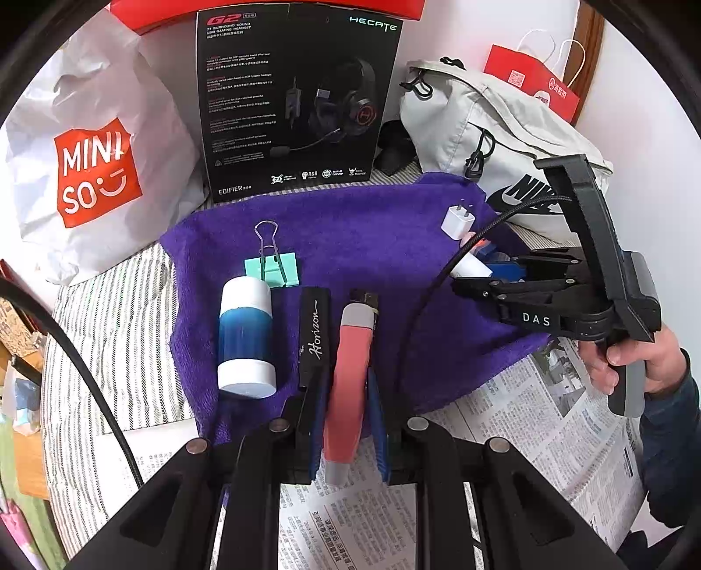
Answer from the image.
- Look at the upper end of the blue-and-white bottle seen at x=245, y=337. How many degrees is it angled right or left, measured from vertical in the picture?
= 1° right
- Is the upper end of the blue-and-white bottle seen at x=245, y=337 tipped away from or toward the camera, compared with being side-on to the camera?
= away
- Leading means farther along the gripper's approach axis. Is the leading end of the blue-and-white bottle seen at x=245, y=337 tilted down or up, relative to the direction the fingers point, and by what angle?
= 41° up
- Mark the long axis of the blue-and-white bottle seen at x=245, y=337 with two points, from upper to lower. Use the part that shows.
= x=247, y=275 and x=246, y=399
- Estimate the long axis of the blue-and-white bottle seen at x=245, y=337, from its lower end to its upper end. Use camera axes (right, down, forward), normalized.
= (-0.18, -0.78, 0.60)
